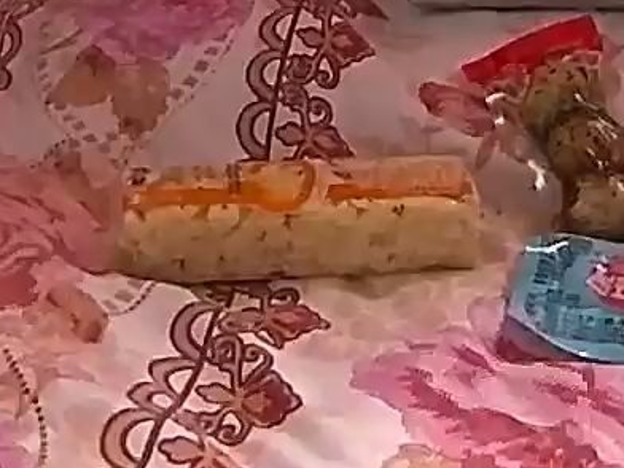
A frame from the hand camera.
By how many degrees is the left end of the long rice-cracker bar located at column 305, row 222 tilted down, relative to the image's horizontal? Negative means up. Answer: 3
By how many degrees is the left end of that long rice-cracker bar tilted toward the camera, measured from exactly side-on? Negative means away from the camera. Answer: 6
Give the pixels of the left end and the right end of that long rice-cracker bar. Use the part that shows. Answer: column 110, row 230 and column 501, row 211
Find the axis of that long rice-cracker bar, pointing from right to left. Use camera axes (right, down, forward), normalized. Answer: x=-0.99, y=0.05, z=-0.11
